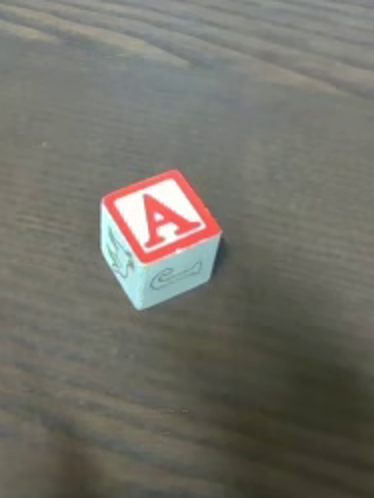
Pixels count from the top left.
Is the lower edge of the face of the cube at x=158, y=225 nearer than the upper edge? yes
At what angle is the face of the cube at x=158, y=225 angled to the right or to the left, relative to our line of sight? right by 5°
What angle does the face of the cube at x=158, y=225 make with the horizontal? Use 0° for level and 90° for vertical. 2°
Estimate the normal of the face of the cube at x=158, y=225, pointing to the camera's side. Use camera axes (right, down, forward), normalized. (0.11, -0.52, -0.84)
